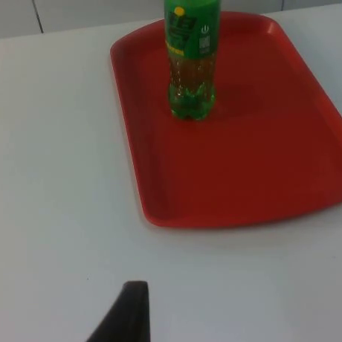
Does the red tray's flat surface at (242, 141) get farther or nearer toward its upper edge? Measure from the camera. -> farther
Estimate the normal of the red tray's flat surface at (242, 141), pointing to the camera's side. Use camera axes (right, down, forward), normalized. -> x=-0.03, y=-0.66, z=-0.75
